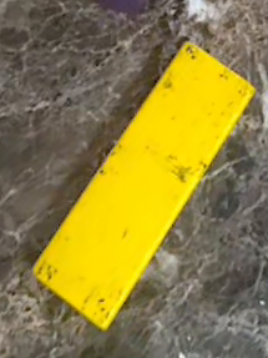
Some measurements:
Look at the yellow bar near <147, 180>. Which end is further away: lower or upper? Upper
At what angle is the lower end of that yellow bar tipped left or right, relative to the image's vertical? Left by 31 degrees
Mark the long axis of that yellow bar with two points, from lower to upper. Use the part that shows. <71, 307> and <219, 62>
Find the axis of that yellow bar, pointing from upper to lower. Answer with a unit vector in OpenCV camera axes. x=-0.55, y=0.82, z=-0.17
